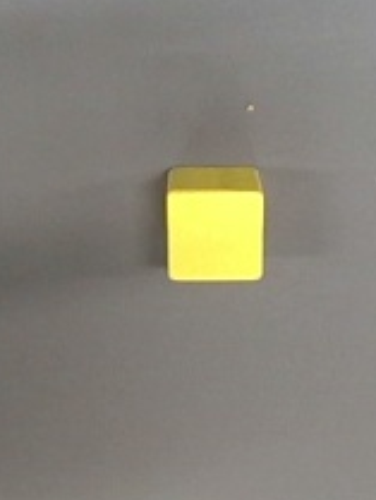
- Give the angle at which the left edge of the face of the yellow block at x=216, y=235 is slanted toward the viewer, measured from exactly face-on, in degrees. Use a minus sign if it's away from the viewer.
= -1
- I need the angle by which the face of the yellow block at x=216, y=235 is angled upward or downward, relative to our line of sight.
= Down by 17°
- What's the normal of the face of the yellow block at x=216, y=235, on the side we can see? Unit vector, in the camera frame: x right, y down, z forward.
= x=-0.05, y=0.30, z=-0.95
